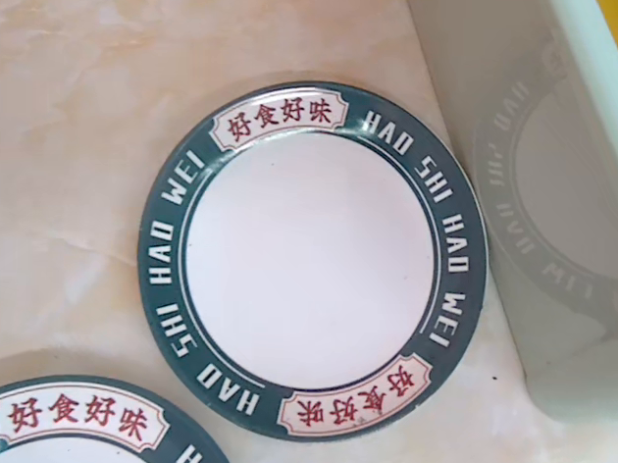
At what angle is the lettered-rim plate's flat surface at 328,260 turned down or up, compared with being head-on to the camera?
Up by 17 deg
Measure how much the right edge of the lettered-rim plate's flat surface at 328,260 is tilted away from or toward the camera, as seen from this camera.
Away by 5 deg
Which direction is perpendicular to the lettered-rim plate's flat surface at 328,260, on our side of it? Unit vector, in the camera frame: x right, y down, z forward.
x=0.05, y=-0.32, z=-0.94
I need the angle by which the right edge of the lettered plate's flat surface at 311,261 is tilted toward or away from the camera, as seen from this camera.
Away by 3 deg
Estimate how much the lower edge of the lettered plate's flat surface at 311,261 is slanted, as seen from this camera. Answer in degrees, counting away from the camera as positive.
-17
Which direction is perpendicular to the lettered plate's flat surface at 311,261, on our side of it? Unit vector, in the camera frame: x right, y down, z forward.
x=0.05, y=-0.33, z=-0.94
